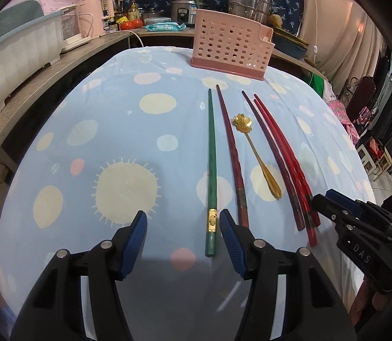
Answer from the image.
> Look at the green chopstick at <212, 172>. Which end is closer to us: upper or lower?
lower
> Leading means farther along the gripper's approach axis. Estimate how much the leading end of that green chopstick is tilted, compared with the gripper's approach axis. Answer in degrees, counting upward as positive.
41
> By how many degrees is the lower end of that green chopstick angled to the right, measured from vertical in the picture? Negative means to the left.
0
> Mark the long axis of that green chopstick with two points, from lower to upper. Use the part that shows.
<210, 256> and <209, 89>
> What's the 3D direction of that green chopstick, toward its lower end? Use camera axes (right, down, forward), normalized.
[-0.05, 0.83, -0.55]
